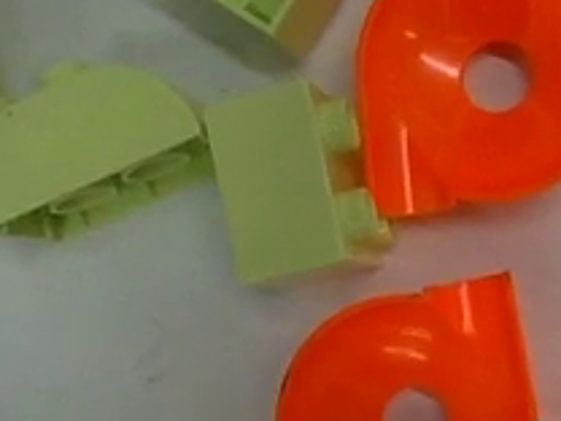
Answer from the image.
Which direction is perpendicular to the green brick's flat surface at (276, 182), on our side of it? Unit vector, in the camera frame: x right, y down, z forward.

(-0.29, -0.05, -0.96)

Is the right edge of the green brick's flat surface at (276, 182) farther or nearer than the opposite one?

Nearer.

